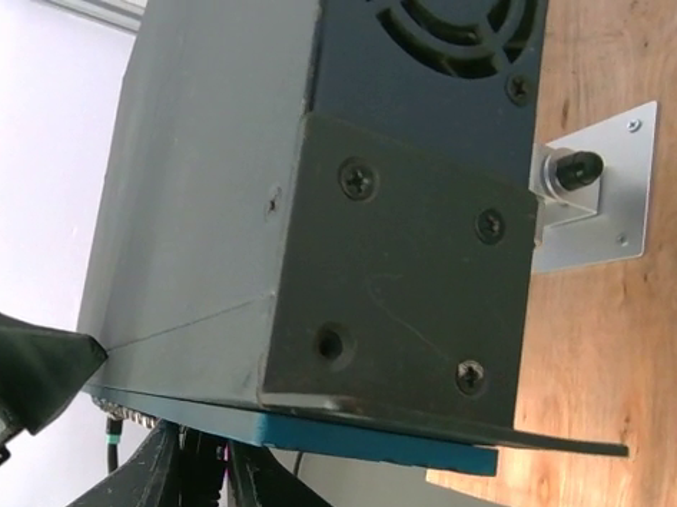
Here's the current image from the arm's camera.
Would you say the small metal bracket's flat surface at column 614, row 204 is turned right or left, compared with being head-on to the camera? Left
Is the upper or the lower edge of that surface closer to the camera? Lower
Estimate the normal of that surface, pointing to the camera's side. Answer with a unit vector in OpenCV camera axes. x=-0.83, y=-0.24, z=-0.50
